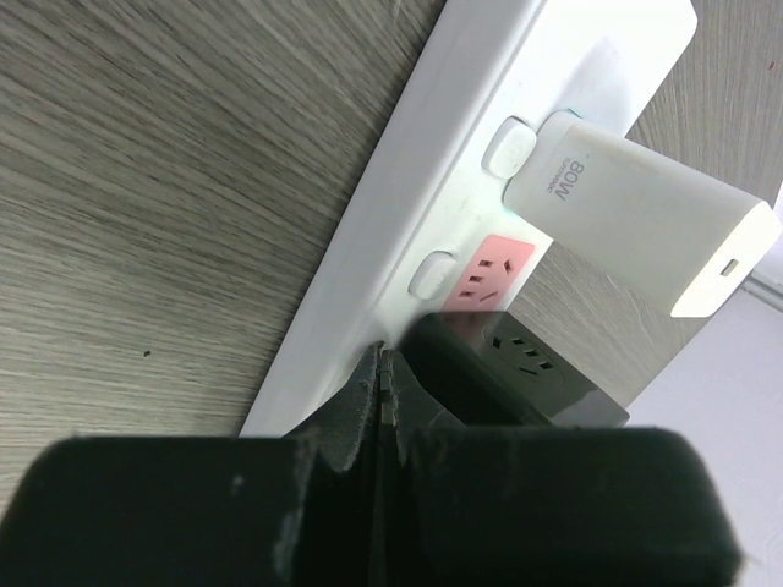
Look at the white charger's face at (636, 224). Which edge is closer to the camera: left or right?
the right edge
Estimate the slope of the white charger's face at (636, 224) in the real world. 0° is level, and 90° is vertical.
86 degrees
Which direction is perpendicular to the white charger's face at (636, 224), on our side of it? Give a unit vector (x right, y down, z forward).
(-0.66, 0.07, -0.75)
